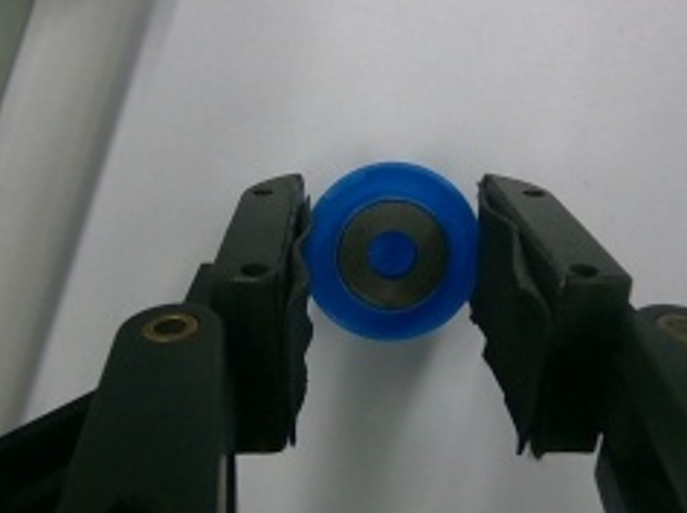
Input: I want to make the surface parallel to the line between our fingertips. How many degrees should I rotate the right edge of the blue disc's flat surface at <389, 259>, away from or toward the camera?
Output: turn it away from the camera by 2 deg
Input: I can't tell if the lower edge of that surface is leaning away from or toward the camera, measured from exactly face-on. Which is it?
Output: away
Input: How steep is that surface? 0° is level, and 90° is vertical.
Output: 14 deg
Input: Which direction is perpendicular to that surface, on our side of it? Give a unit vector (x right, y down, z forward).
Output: (-0.05, 0.25, -0.97)
